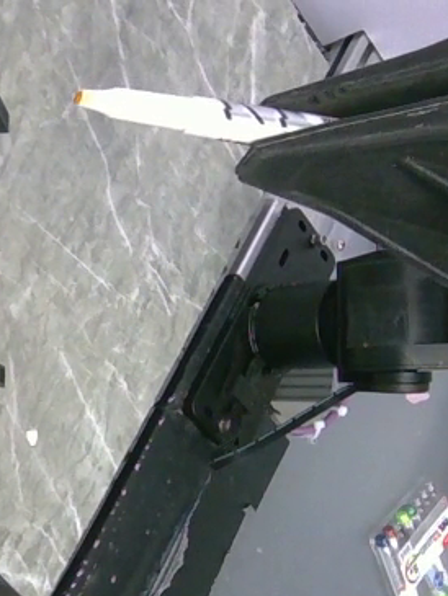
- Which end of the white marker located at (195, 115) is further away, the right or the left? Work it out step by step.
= Ends: right (327, 132); left (74, 99)
Axis, left to right (right, down, forward): x=0.95, y=0.18, z=0.26
Result: right
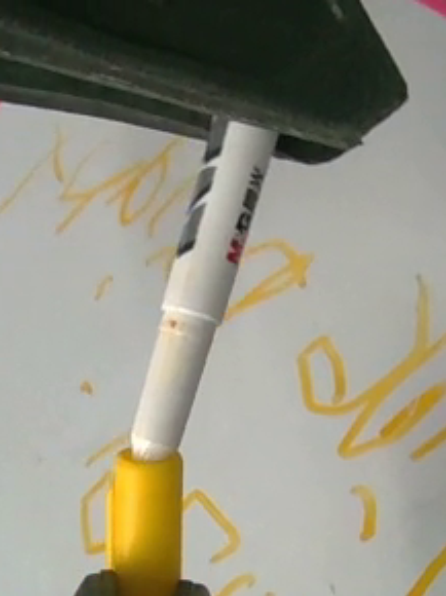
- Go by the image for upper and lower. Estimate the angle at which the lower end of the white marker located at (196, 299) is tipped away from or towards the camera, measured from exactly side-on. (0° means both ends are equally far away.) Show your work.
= Ends: lower (151, 462); upper (245, 123)
Axis, upper to lower (right, down, forward): x=-0.27, y=0.95, z=-0.16
Result: 9° towards
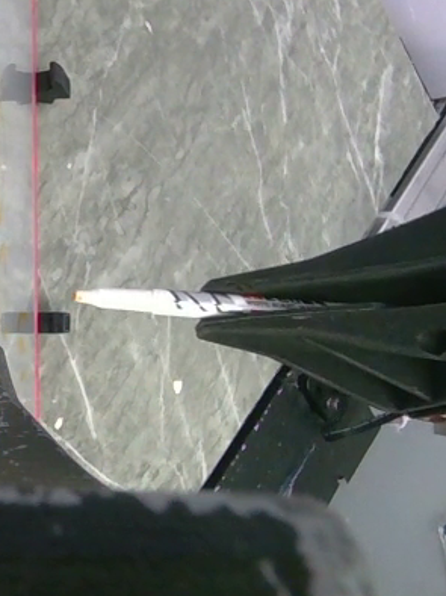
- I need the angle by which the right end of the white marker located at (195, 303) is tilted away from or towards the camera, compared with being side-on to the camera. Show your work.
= Ends: right (328, 307); left (74, 299)
Axis, left to right (right, down, forward): x=0.99, y=0.03, z=0.10
Result: 4° away
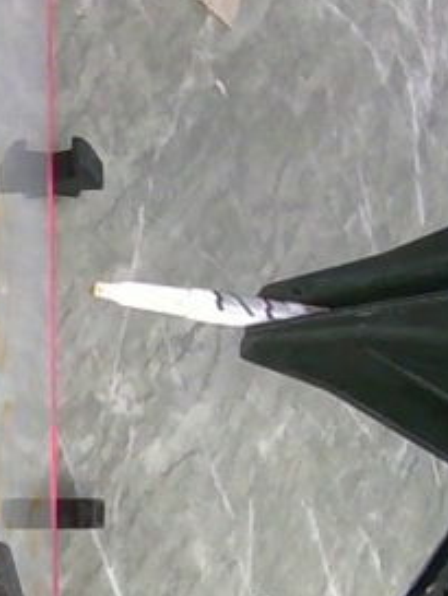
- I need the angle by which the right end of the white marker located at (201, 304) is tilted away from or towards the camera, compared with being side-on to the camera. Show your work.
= Ends: right (314, 318); left (92, 291)
Axis, left to right (right, down, forward): x=0.98, y=0.14, z=-0.11
Result: 8° towards
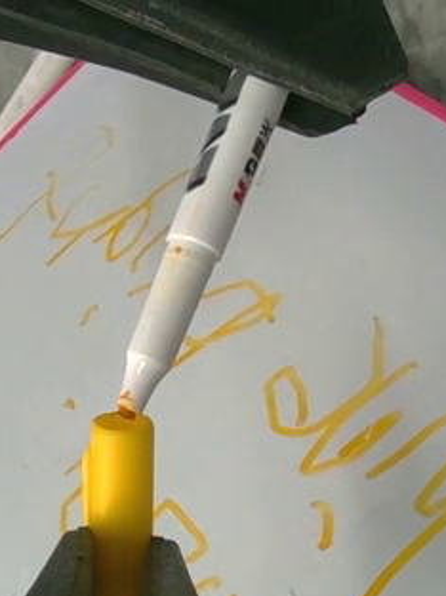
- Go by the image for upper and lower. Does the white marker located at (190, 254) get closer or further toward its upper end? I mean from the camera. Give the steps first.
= Ends: upper (260, 79); lower (126, 414)
Axis, lower to upper (right, down, forward): x=0.36, y=-0.90, z=0.25
Result: further
